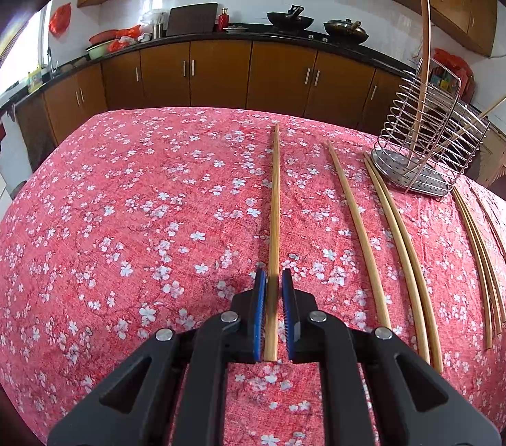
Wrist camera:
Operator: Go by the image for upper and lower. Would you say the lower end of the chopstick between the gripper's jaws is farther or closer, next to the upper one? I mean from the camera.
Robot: closer
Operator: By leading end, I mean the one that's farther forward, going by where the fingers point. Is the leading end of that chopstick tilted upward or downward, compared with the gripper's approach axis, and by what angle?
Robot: 35° up
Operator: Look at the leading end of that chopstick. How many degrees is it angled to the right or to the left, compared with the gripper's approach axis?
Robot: 2° right
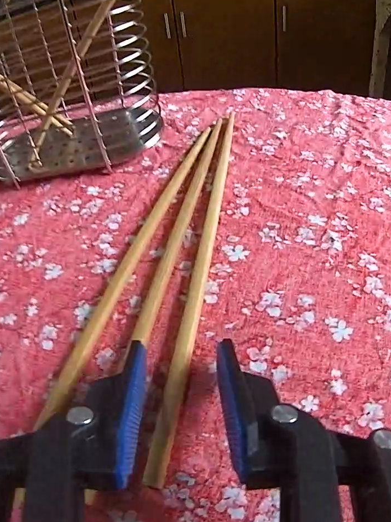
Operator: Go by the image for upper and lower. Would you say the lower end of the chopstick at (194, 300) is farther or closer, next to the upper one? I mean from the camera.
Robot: closer
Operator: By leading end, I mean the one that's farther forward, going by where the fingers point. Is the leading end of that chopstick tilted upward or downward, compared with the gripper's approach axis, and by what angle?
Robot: 38° up
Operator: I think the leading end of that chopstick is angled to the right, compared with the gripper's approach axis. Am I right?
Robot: yes
